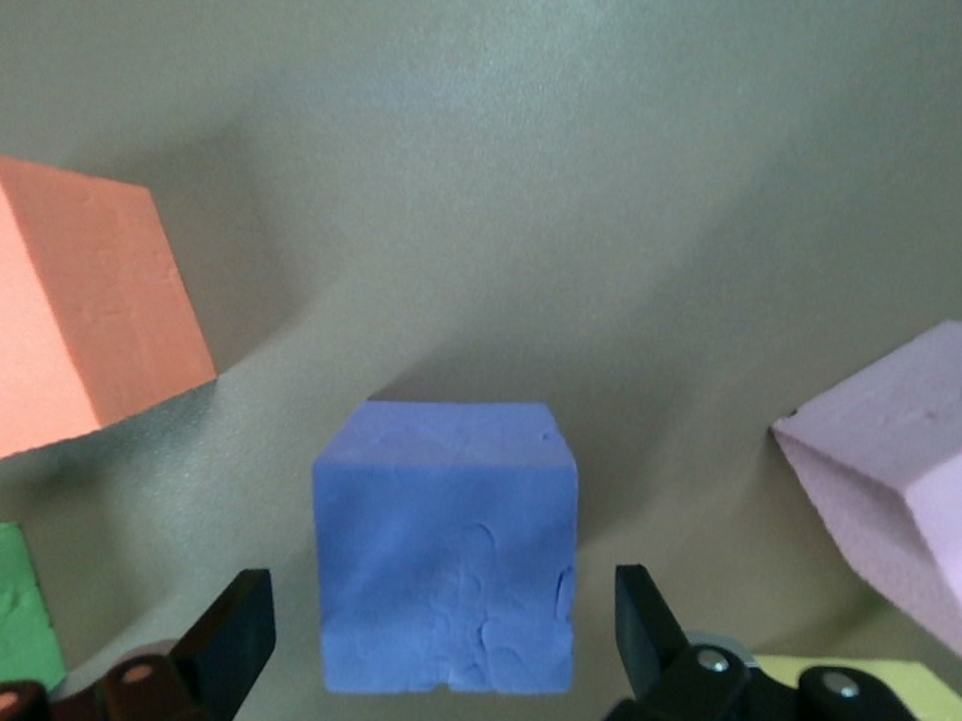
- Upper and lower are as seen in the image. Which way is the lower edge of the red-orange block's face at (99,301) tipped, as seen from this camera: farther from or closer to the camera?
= closer
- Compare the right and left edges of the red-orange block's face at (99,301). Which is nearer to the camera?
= left
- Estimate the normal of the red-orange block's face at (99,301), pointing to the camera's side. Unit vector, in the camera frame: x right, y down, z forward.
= [0.96, -0.26, -0.08]
